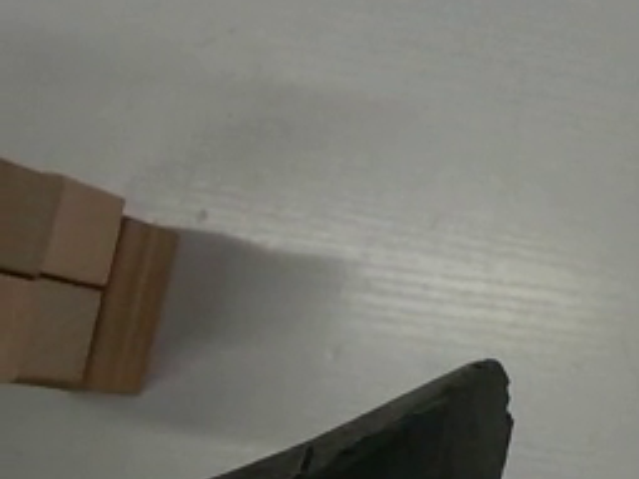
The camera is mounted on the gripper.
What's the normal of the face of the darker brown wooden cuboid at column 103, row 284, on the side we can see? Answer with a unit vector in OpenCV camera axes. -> (0.90, 0.13, -0.42)
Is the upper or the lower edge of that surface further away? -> the lower edge
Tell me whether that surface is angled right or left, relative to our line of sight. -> right
